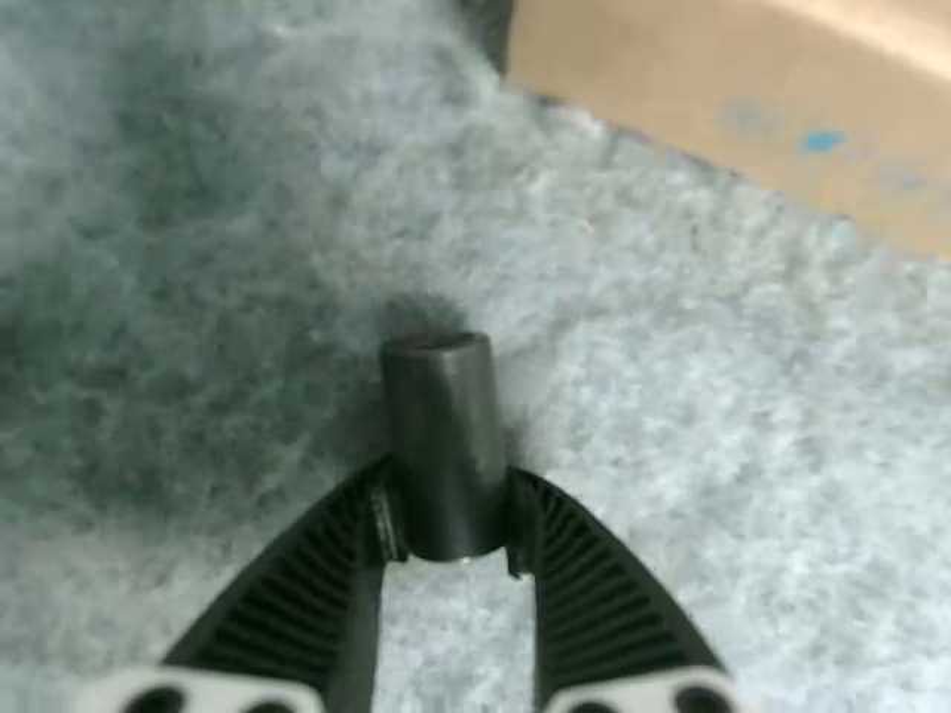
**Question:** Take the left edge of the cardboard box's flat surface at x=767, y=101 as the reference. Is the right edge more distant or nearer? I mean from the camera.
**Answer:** nearer

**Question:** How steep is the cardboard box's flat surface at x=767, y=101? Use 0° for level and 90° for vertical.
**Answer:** 90 degrees

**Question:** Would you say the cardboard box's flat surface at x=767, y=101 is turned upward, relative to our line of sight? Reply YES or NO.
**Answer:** NO

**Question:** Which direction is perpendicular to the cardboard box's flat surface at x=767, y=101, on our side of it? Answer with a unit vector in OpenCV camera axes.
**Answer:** x=-0.37, y=0.93, z=0.01

